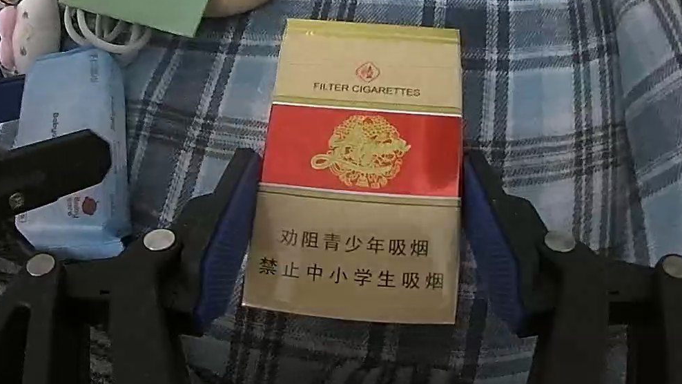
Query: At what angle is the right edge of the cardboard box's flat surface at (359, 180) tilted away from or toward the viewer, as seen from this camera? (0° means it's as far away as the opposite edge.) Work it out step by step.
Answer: Normal (right, down, forward): [-0.08, -0.19, -0.98]
Result: 2° toward.
